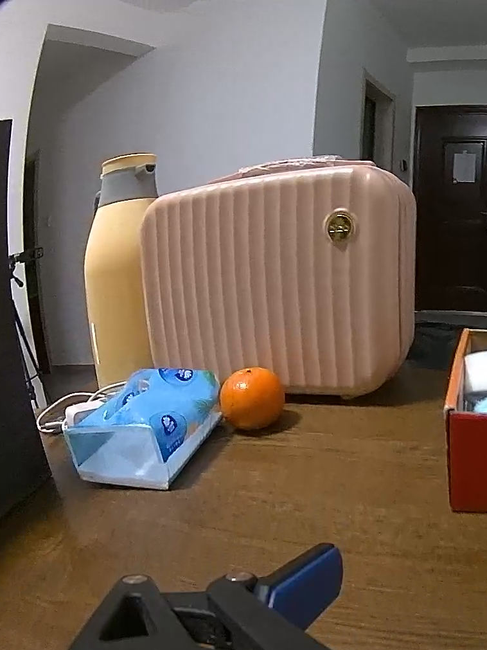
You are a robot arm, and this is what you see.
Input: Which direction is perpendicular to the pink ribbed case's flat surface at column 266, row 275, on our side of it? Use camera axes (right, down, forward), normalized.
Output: (-0.49, 0.22, -0.84)
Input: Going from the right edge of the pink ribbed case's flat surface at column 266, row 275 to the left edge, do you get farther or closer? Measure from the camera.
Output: Farther.
